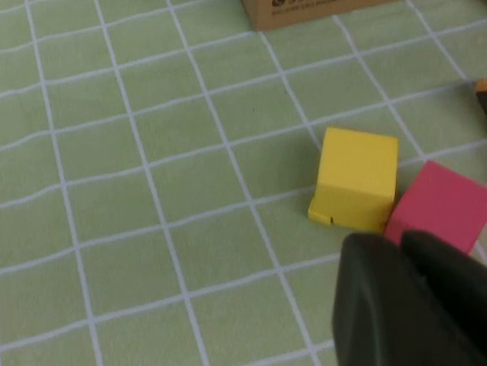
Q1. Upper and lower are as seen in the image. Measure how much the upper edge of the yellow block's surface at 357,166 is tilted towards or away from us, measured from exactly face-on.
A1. away from us by 32°

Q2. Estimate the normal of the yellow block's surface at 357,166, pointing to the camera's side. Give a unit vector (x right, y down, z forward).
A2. x=-0.01, y=-0.51, z=-0.86

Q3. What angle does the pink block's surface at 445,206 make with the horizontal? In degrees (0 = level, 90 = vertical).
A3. 4°

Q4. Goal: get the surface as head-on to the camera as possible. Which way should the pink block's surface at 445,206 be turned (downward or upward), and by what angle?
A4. turn it downward by 28°

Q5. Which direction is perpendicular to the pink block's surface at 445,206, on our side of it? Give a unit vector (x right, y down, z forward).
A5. x=-0.01, y=-0.49, z=-0.87

